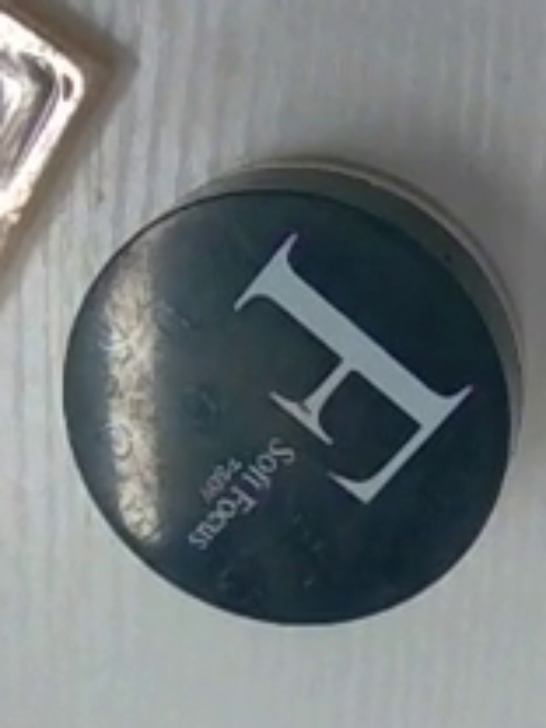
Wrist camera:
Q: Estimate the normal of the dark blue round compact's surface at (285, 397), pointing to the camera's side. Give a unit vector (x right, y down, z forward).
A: x=-0.22, y=0.27, z=-0.94
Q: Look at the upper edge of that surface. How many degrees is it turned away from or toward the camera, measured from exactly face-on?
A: Toward the camera by 17°
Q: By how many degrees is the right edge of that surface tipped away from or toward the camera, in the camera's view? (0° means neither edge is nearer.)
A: Toward the camera by 13°
